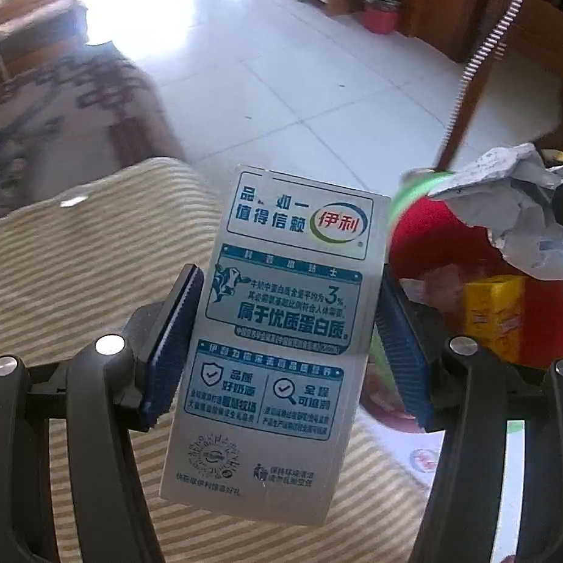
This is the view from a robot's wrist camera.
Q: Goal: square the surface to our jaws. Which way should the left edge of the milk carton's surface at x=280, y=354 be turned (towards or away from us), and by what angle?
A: turn it 4 degrees away from us
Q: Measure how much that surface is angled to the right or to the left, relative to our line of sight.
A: 4 degrees right
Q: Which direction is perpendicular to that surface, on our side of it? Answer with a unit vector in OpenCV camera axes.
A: [0.07, -0.06, -1.00]
